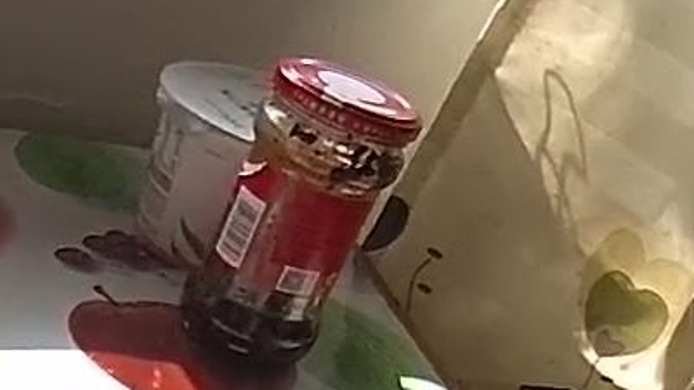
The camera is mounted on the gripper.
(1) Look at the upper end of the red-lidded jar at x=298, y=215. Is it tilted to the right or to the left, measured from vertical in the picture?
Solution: Right
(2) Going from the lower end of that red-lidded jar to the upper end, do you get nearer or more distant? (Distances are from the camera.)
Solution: Nearer
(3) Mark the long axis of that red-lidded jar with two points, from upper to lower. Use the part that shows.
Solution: x=365, y=77 and x=232, y=354
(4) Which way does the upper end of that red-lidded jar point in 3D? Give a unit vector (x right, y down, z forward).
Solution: [0.42, -0.85, -0.32]
